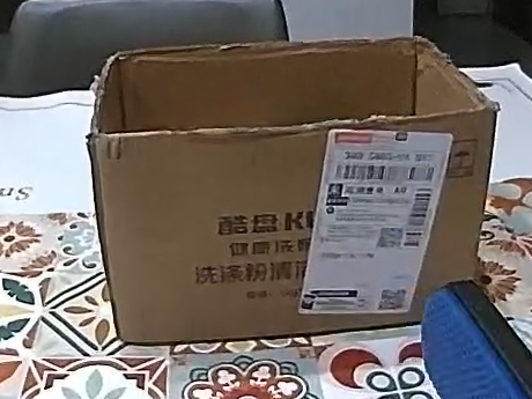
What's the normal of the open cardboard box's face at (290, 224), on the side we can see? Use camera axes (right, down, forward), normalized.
x=0.11, y=0.51, z=-0.86
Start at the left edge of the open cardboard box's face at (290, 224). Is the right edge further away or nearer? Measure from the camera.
further away
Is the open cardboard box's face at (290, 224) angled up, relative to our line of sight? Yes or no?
no
